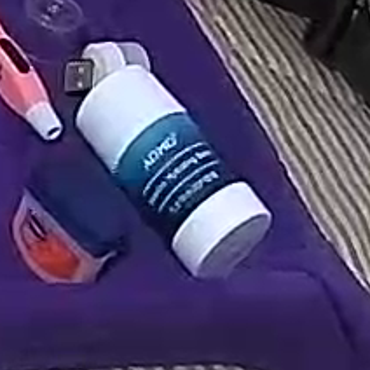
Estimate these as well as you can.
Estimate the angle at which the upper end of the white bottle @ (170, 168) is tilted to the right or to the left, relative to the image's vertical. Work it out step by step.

Ends: upper (97, 75); lower (239, 264)
Result: Left by 37 degrees.

